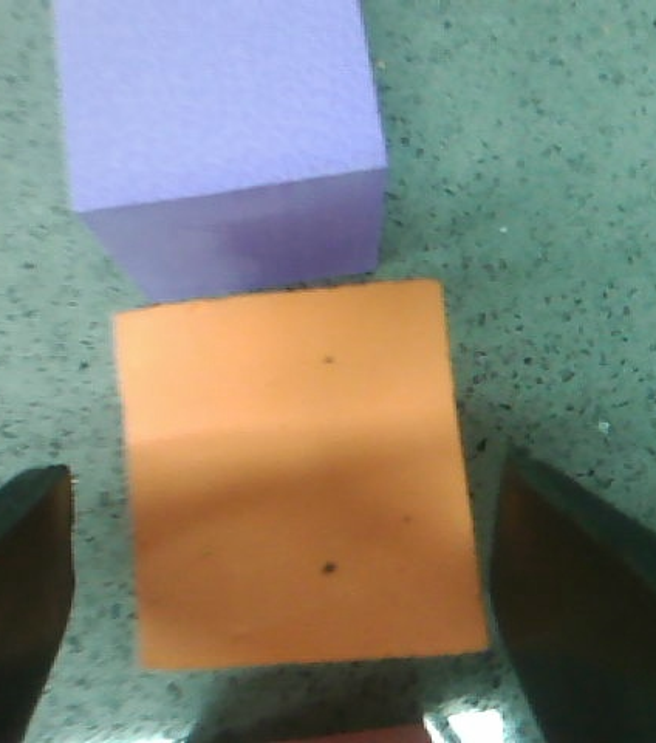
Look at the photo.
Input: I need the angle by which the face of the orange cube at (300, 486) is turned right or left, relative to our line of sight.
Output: left by 4 degrees
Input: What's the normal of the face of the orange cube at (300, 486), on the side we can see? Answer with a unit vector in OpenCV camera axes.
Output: (-0.03, -0.19, -0.98)
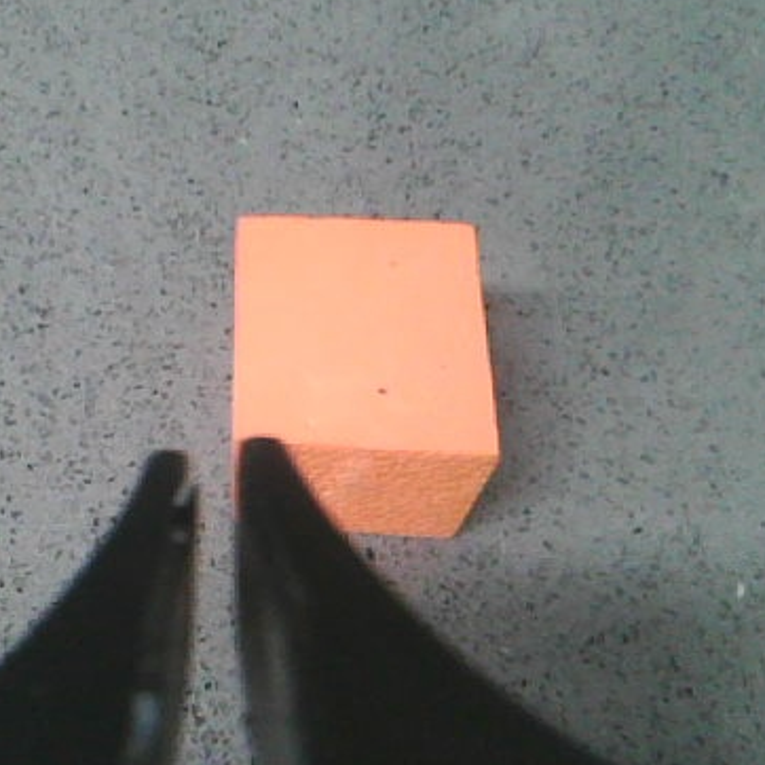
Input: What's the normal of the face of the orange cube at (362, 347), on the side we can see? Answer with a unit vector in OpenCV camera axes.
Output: (0.13, -0.45, -0.89)
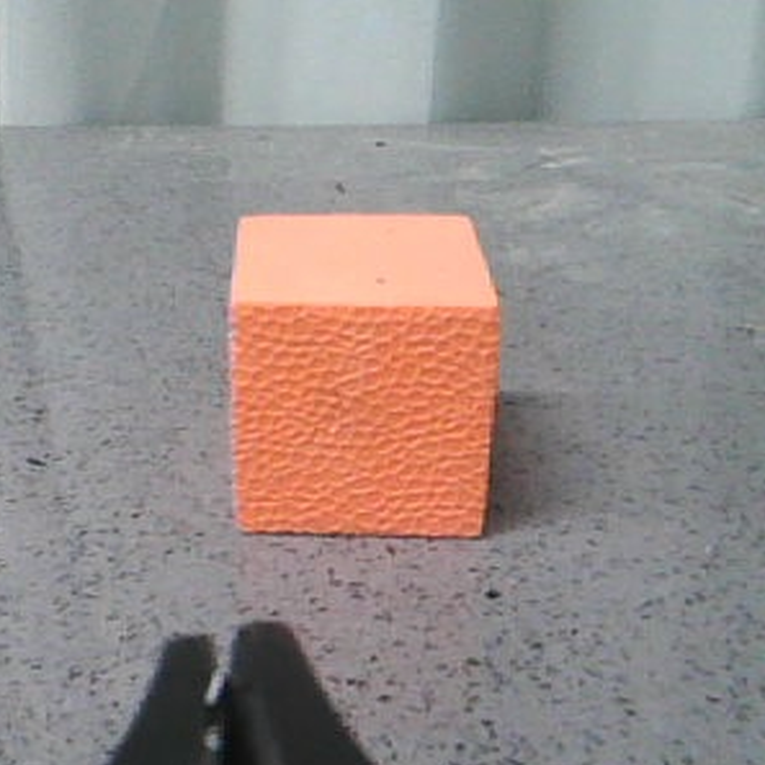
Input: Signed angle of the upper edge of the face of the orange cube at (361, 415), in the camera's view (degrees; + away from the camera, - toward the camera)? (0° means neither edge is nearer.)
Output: -30
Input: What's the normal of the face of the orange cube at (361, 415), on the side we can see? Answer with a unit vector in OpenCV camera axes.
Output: (0.02, 0.48, -0.88)
